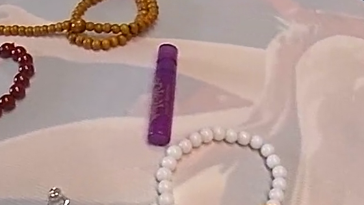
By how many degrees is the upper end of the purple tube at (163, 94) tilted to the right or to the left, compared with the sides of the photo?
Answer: Right by 6°.
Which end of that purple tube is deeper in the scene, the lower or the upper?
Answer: Upper.
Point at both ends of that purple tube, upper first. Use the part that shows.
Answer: (168, 43) and (157, 145)
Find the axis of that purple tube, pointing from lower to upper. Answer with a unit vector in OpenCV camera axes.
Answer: [0.08, -0.77, 0.63]
